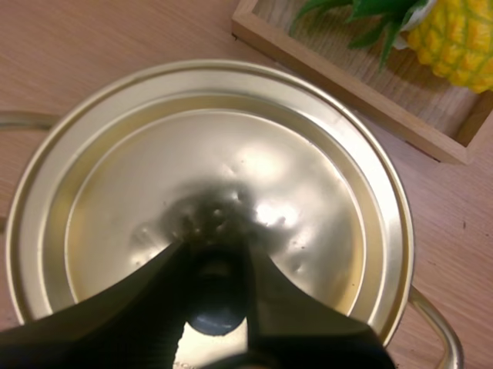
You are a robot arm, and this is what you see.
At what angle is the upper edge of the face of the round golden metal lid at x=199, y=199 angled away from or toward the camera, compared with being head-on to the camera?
Toward by 9°

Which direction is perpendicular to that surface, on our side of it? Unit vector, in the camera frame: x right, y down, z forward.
(0.00, 0.11, -0.99)

